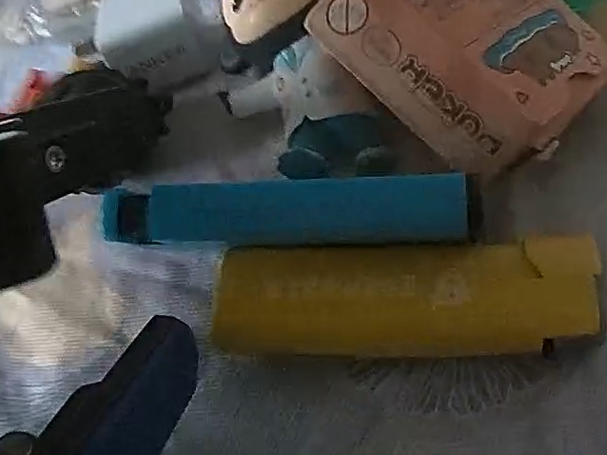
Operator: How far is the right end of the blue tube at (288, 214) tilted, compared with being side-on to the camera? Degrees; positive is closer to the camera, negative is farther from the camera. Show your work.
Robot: Ends: right (476, 208); left (101, 215)
Axis, left to right (right, down, forward): x=0.96, y=-0.02, z=-0.27
Result: 19
